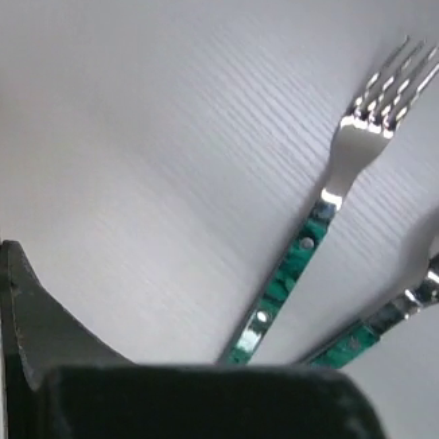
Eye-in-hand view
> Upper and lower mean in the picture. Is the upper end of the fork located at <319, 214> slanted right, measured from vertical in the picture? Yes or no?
Yes.
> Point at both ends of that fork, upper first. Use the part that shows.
<418, 39> and <232, 369>
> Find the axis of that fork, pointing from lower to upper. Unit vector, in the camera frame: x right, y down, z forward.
x=0.44, y=-0.89, z=-0.13
